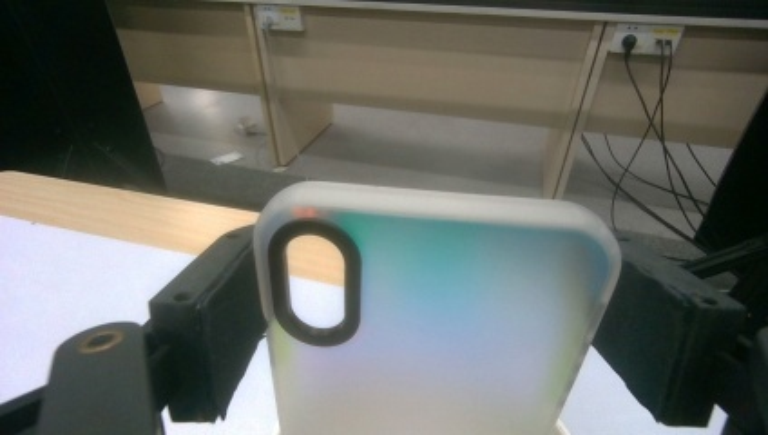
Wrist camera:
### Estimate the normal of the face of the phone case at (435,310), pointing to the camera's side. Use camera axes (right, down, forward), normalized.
x=-0.05, y=0.45, z=-0.89

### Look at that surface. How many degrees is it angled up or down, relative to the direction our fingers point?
Down by 9°

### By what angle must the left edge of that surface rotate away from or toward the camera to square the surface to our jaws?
Turn it toward the camera by 3°

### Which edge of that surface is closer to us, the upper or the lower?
Upper

